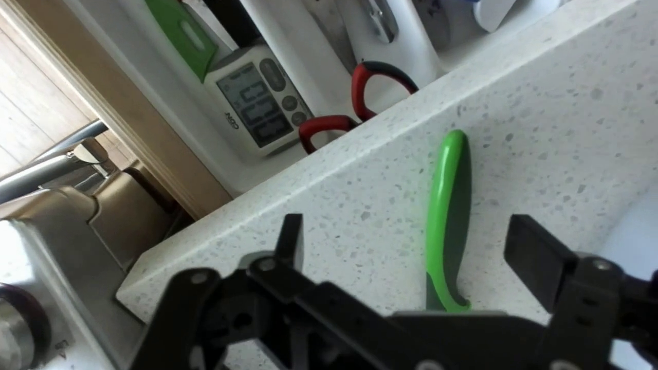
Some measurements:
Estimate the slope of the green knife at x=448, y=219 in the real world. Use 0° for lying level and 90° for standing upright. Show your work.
Ends: upper x=457, y=130; lower x=439, y=311
Axis, lower to upper (right, down, forward): [-0.03, -0.93, -0.37]
Up: [0.04, 0.45, -0.89]
Result: 5°

